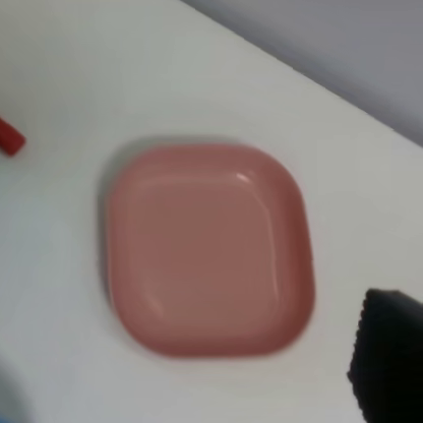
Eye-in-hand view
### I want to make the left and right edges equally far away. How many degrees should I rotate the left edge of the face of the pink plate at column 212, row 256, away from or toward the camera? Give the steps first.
Normal (right, down, forward): [0.32, -0.22, -0.92]
Result: turn it 19° away from the camera

